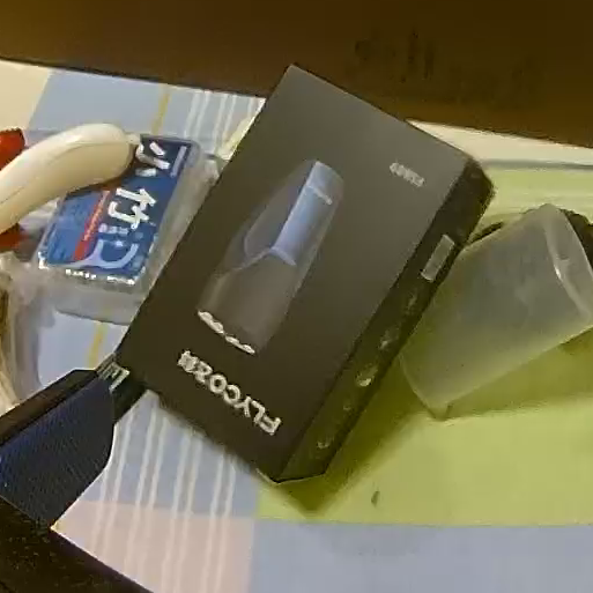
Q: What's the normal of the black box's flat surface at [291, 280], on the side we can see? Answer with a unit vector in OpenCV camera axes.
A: x=-0.38, y=-0.15, z=-0.91
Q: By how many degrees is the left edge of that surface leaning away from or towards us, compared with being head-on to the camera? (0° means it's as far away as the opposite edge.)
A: 23 degrees away.
